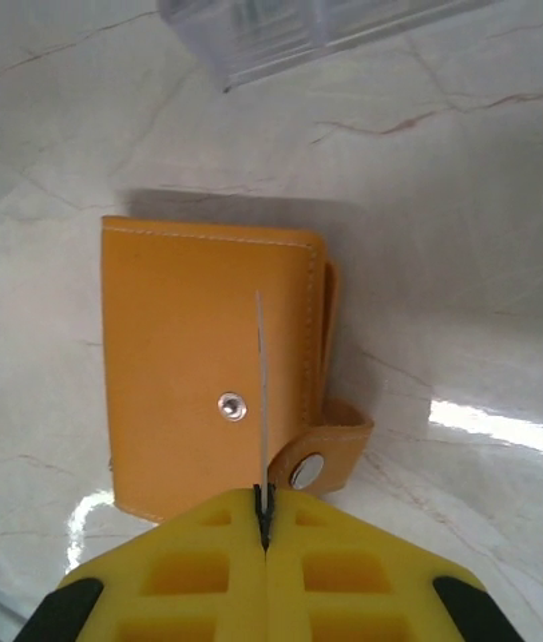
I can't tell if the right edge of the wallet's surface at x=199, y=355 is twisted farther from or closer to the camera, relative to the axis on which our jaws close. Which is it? closer to the camera
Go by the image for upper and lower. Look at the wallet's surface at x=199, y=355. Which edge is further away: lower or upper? the lower edge
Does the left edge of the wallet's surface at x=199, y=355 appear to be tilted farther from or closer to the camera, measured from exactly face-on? farther from the camera
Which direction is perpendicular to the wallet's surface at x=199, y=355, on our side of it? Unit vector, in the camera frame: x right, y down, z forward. x=-0.44, y=0.25, z=-0.86
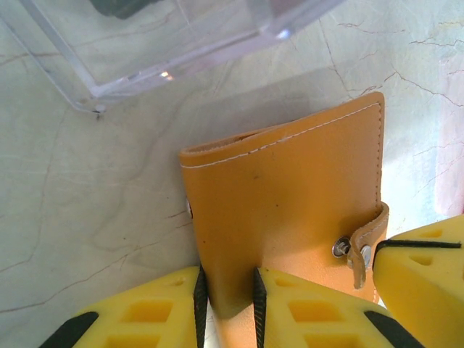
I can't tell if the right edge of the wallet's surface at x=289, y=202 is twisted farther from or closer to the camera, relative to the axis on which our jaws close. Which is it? farther from the camera
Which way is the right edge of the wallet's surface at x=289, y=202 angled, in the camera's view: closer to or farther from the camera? farther from the camera
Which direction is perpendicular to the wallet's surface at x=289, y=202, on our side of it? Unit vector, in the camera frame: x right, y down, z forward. x=0.48, y=0.25, z=-0.84
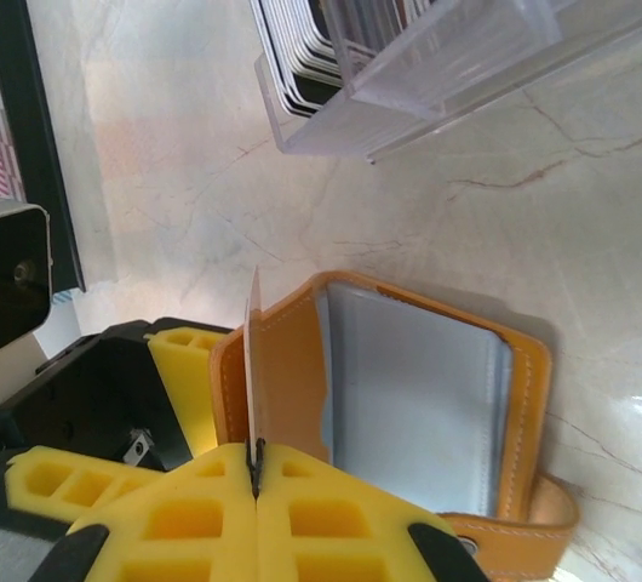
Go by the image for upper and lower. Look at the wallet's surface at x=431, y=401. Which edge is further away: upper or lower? the lower edge
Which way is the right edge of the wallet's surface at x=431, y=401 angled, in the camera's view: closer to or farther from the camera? closer to the camera
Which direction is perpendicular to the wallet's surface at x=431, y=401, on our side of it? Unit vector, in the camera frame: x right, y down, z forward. x=-0.64, y=0.20, z=-0.74
